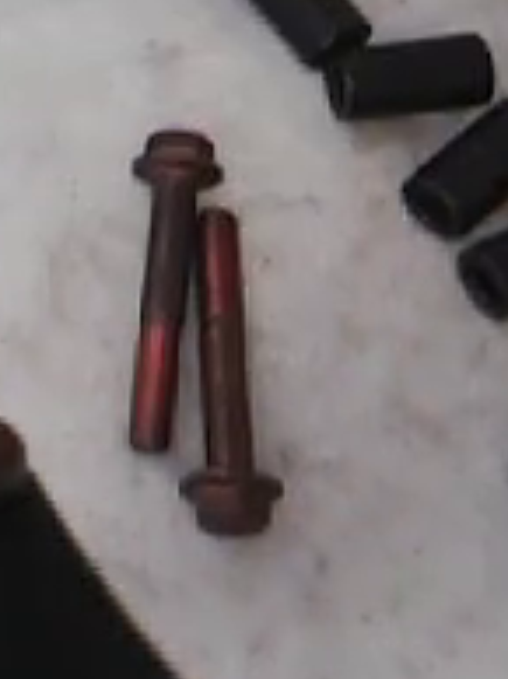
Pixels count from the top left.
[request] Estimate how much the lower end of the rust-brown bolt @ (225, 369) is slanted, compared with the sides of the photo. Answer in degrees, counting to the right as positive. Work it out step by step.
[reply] Ends: lower (234, 537); upper (216, 207)
Result: 3
